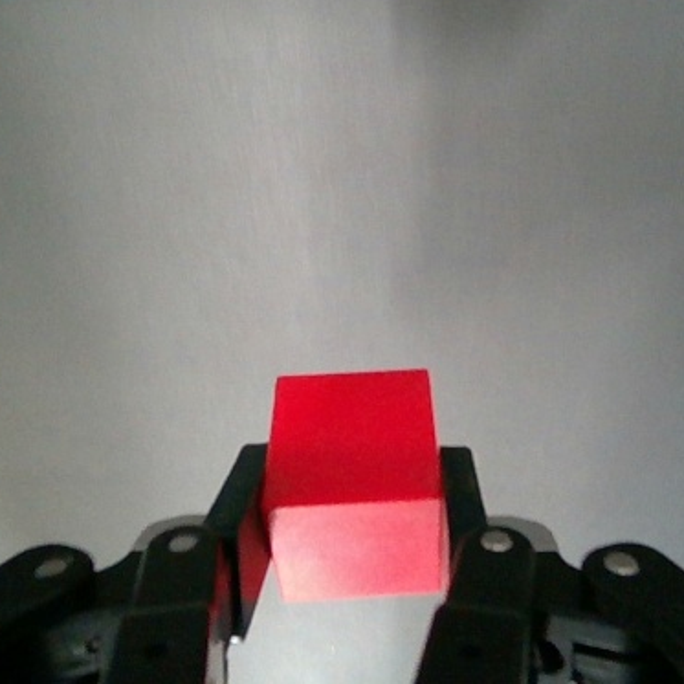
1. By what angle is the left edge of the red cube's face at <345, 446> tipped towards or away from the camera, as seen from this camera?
Away by 5°
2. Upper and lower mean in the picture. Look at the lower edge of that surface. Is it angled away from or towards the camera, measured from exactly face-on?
Towards
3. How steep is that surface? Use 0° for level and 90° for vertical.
88°
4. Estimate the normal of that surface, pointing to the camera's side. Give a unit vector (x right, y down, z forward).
x=-0.07, y=-0.74, z=-0.67
